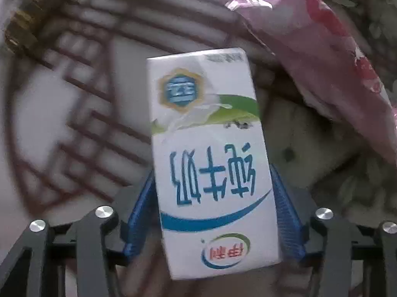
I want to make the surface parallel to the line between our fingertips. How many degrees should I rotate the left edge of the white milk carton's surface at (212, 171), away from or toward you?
Turn it away from me by 4°.
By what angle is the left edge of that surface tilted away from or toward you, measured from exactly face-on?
Toward me by 4°.
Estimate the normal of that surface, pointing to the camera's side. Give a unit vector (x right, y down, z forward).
x=0.01, y=-0.17, z=-0.99
